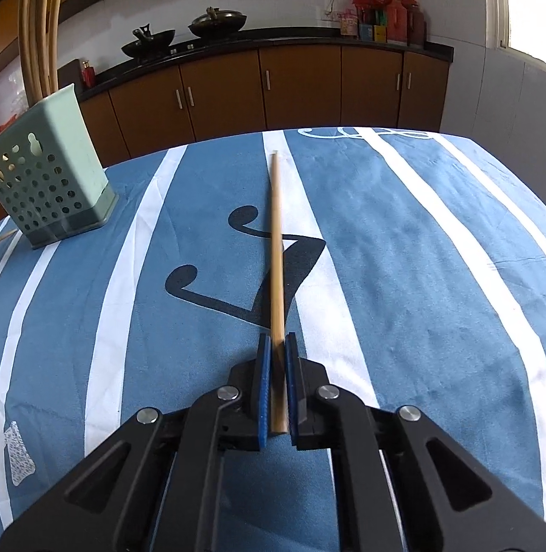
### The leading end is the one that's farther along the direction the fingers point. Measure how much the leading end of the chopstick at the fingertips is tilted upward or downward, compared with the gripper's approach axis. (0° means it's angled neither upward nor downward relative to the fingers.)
36 degrees up

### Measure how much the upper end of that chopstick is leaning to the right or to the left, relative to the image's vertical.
1 degree left

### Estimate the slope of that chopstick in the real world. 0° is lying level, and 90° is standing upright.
1 degree

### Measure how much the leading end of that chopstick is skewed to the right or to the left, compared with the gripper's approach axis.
1 degree left

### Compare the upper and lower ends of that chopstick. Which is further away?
upper

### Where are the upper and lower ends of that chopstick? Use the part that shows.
<275, 151> and <279, 433>

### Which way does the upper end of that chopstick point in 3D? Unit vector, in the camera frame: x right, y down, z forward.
x=0.00, y=-0.77, z=0.64

